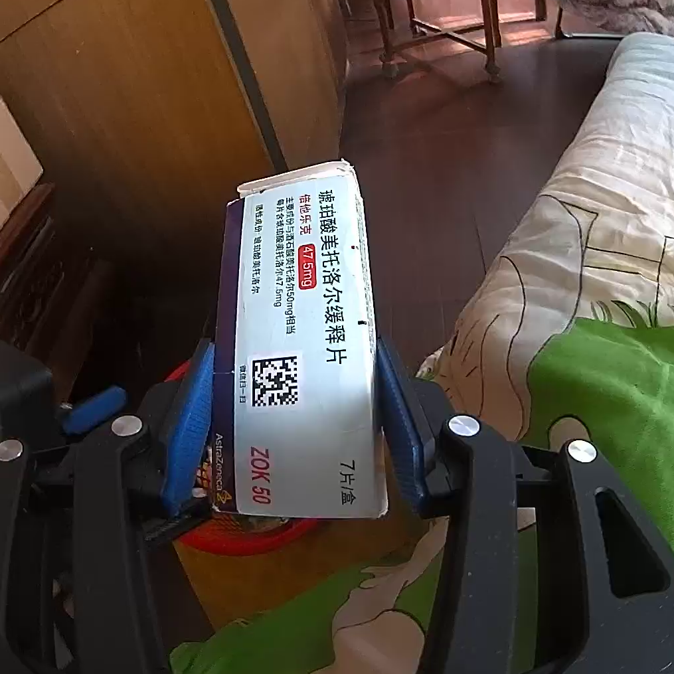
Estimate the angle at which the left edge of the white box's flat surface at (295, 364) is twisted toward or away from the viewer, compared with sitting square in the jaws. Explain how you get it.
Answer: Normal (right, down, forward): x=-0.20, y=-0.27, z=-0.94
Line between the fingertips: x=1.00, y=-0.01, z=0.10
Result: Away from the viewer by 17°
